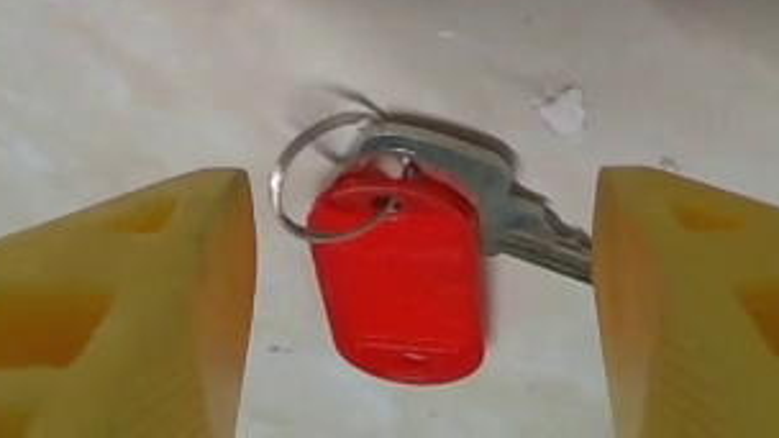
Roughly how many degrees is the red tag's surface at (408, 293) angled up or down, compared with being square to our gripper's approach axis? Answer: down by 7°
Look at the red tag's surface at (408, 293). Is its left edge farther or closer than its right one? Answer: farther
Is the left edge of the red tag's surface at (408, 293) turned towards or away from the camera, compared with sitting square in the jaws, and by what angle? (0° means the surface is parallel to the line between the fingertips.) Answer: away by 6°
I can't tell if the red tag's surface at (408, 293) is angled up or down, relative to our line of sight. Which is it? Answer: down
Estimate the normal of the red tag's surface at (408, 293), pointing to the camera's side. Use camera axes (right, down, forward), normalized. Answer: [-0.12, 0.81, -0.58]
